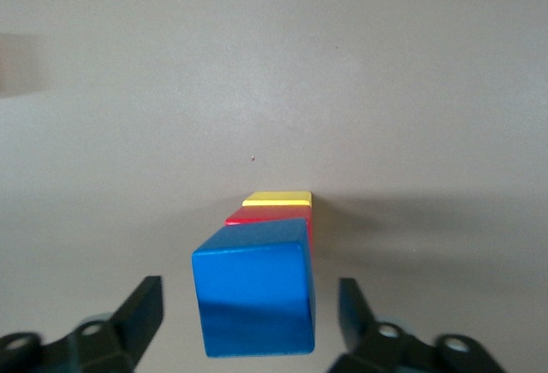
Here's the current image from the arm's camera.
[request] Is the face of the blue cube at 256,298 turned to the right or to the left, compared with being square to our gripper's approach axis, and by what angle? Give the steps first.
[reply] Normal (right, down, forward): (-0.13, 0.12, -0.98)
Fingers: (0.00, -0.17, 0.99)
Result: Left by 8 degrees.
